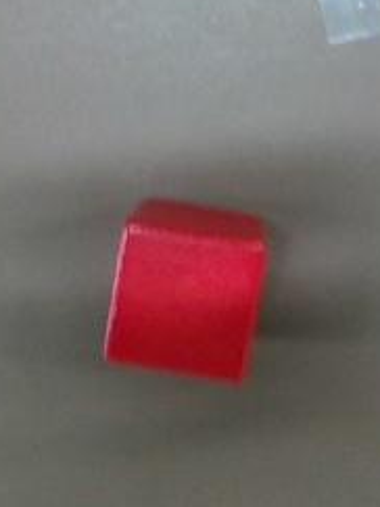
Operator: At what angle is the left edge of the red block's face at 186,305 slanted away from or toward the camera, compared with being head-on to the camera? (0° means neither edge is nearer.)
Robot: away by 4 deg
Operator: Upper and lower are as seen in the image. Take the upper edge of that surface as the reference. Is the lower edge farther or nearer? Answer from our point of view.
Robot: farther
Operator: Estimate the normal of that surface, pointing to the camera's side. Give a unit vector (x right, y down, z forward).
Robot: x=-0.07, y=0.22, z=-0.97
